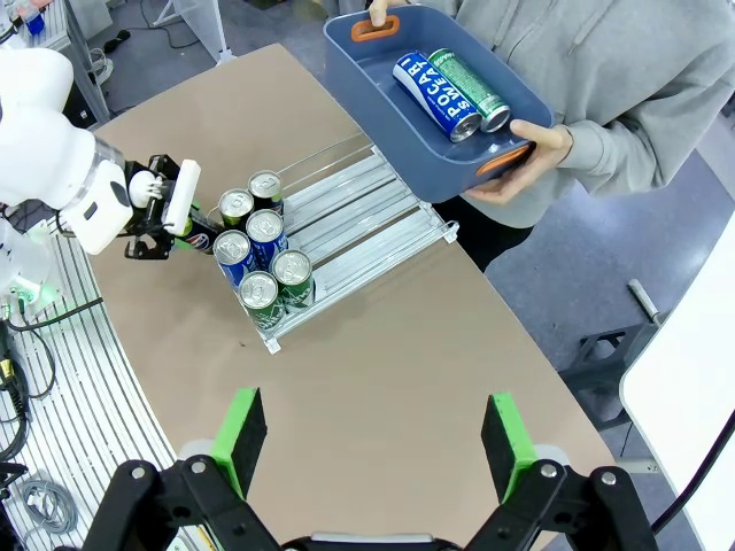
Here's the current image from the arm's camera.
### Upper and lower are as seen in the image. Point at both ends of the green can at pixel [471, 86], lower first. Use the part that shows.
[506, 123] and [435, 51]

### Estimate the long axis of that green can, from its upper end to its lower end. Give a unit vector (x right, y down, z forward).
[0.56, 0.80, -0.21]

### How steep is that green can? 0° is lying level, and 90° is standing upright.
3°

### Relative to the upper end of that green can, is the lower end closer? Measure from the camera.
yes

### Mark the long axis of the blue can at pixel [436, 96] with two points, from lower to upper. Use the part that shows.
[472, 134] and [399, 59]

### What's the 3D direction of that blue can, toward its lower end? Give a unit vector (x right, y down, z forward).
[0.55, 0.80, -0.24]

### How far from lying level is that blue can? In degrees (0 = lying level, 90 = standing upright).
1°

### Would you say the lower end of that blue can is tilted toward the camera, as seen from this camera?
yes

